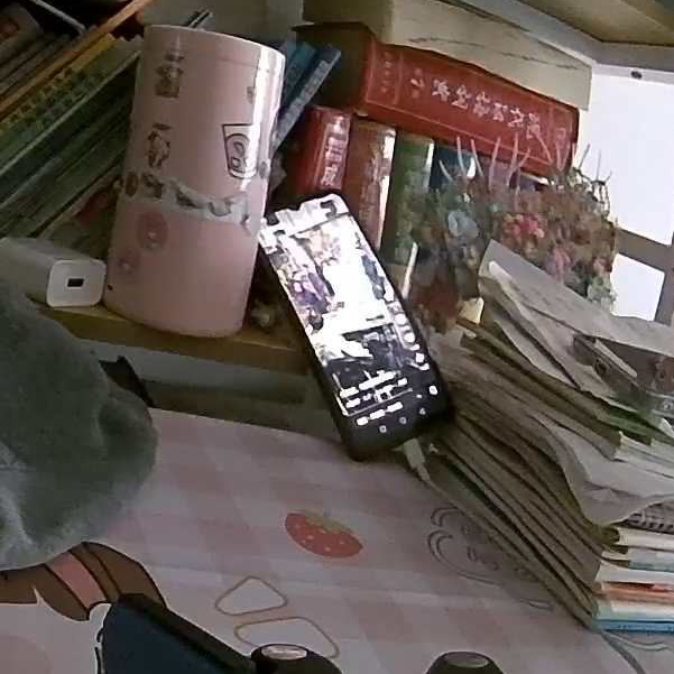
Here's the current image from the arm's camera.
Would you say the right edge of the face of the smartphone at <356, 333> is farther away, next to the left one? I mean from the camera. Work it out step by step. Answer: Normal (right, down, forward): (0.25, -0.41, -0.88)
Result: Yes
